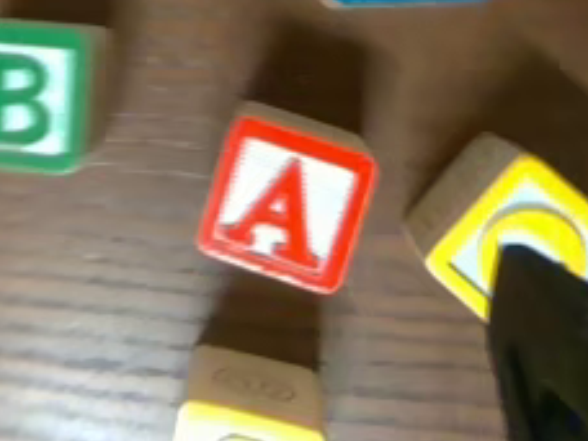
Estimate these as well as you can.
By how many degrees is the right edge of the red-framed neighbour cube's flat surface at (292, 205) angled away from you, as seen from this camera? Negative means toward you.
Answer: 1
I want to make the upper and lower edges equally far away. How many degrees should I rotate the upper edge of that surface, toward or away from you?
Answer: Turn it away from me by 13°.
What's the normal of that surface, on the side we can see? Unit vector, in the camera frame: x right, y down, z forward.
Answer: x=0.02, y=0.24, z=-0.97
